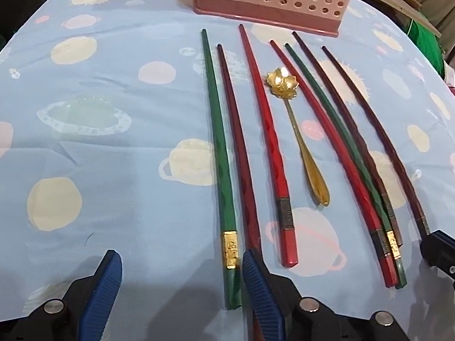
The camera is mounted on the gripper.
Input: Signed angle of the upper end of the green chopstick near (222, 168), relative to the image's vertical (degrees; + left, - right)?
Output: 6
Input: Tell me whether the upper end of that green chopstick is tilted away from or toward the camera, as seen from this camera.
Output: Away
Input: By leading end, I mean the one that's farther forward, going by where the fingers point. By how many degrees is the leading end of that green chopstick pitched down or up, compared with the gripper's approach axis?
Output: Up by 46°
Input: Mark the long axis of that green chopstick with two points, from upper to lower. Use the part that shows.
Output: (203, 29) and (234, 309)
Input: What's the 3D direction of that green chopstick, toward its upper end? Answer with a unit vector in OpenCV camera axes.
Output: (-0.10, -0.85, 0.51)
